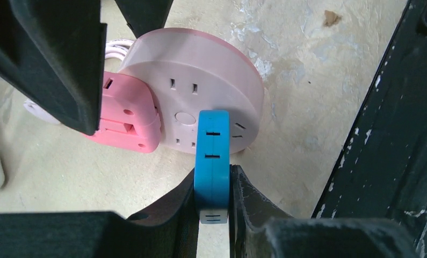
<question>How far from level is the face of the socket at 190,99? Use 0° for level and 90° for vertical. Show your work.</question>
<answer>Normal (right, down, forward): [-0.22, 0.75, -0.62]
Up: [-0.34, -0.21, -0.91]
Result: 61°</answer>
